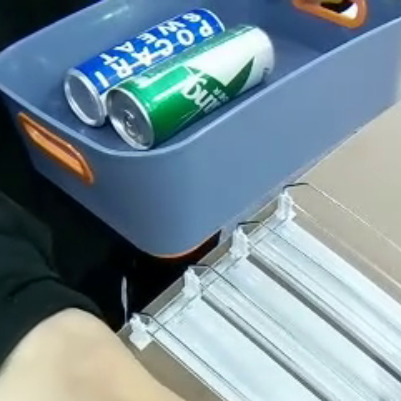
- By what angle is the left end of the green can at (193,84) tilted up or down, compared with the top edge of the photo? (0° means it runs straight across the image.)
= down by 30 degrees
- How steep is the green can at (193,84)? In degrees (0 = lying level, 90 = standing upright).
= 1 degree
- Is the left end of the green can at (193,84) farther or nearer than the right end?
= nearer
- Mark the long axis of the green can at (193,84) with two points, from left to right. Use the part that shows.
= (116,130) and (271,42)
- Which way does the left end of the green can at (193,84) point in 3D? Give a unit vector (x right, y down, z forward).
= (-0.72, 0.53, -0.45)
